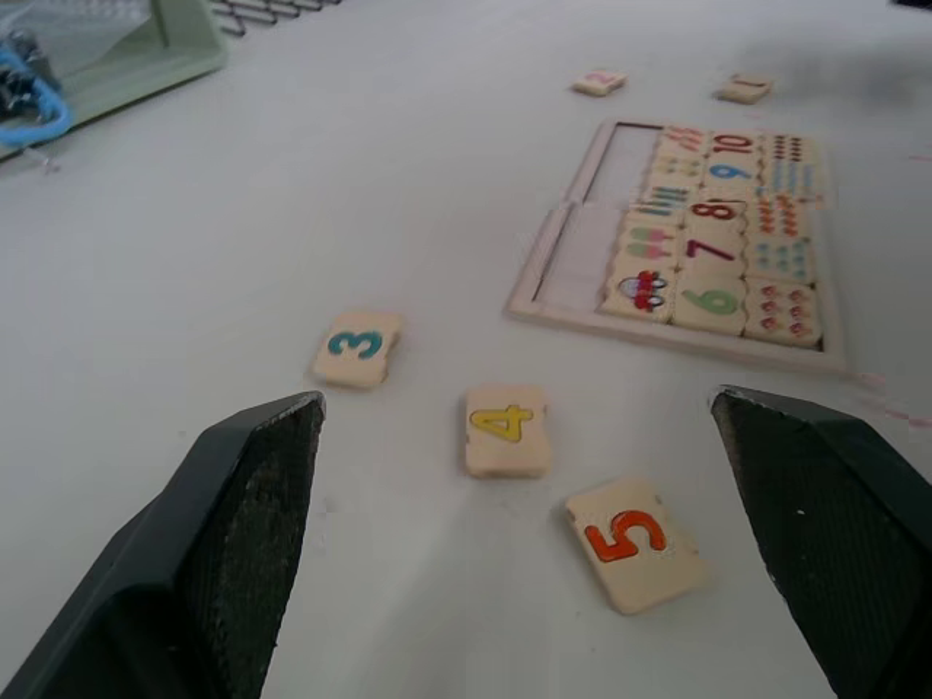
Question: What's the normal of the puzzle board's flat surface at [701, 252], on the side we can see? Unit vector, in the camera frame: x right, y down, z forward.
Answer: [-0.07, -0.72, -0.69]

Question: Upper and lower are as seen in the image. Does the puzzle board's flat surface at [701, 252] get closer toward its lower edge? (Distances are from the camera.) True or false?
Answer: true

